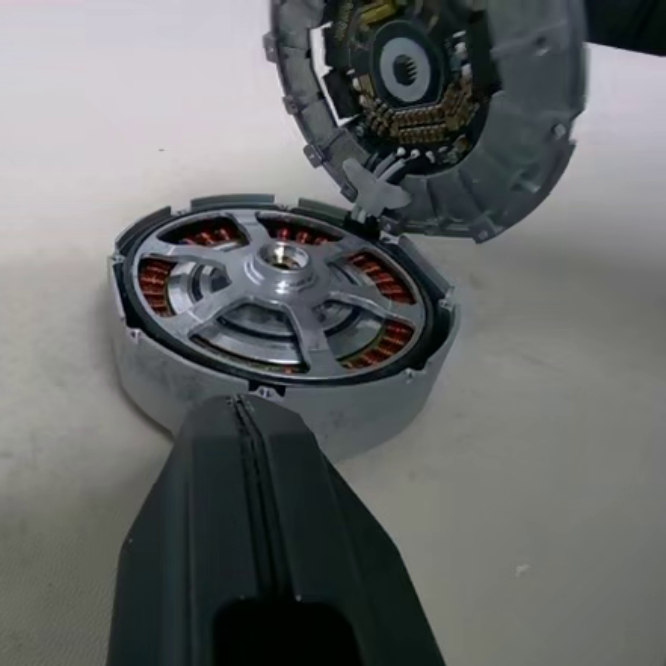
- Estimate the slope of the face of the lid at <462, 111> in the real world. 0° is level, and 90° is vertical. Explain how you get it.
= Normal (right, down, forward): x=-0.72, y=0.44, z=-0.54
Up: x=0.21, y=-0.78, z=-0.59
Result: 80°
